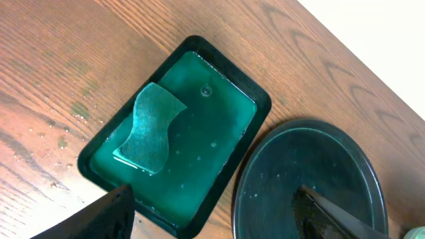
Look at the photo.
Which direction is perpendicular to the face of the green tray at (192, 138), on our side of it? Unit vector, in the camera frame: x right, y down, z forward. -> x=0.36, y=-0.20, z=-0.91
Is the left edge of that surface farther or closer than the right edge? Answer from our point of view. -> closer
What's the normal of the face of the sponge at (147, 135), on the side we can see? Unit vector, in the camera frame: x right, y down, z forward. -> x=0.47, y=-0.16, z=-0.87
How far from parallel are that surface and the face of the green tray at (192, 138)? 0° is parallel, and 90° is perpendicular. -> 7 deg
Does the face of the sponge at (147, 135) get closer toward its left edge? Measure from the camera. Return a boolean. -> true
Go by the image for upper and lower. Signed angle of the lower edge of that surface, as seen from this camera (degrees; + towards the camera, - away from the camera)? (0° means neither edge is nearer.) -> 5
